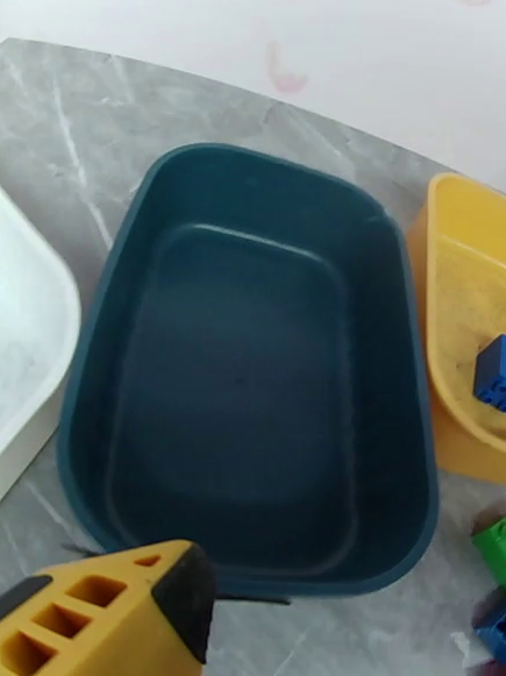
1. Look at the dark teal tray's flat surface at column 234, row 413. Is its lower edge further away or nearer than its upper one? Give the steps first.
Normal (right, down, forward): x=0.24, y=-0.53, z=-0.82
Result: nearer
